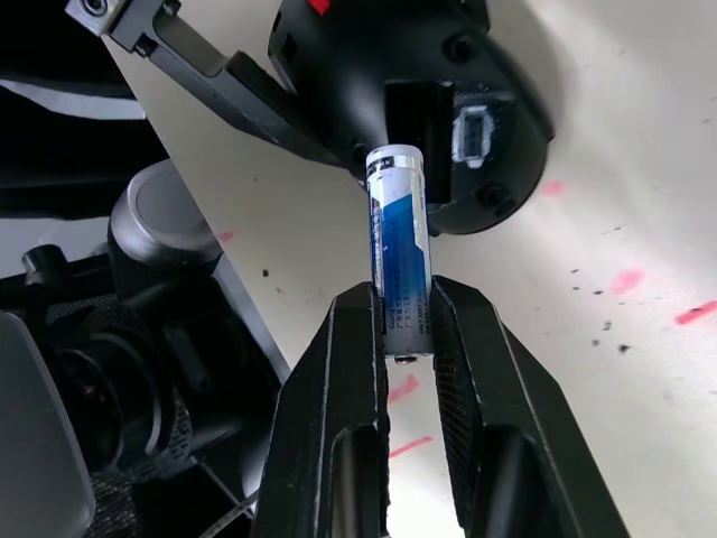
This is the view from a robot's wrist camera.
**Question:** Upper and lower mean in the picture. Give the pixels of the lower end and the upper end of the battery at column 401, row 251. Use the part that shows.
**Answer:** column 407, row 358 and column 395, row 144

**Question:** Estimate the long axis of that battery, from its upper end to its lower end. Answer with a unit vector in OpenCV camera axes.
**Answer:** (0.03, 0.98, -0.21)

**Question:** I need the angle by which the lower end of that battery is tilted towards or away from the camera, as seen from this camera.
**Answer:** towards by 15 degrees

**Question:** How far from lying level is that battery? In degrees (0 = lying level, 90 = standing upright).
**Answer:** 18 degrees

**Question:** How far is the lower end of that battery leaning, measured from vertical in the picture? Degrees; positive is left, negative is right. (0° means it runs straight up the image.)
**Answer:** -3

